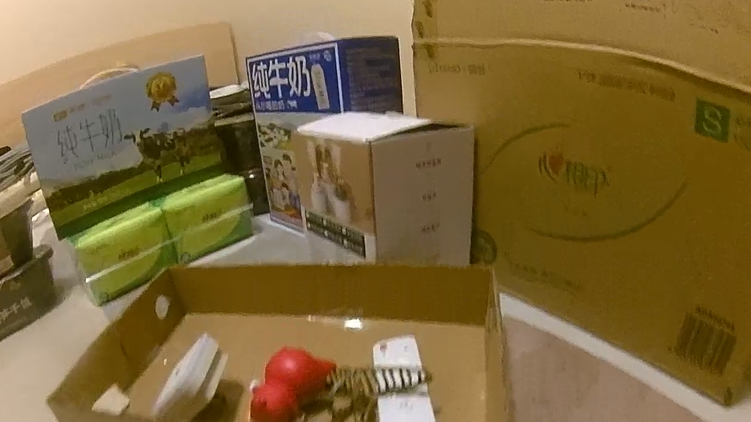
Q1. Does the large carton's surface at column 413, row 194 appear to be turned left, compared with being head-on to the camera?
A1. No

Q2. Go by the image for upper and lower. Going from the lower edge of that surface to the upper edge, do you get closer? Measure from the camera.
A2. Yes

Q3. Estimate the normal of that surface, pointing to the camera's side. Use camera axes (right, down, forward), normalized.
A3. x=0.61, y=0.22, z=-0.76

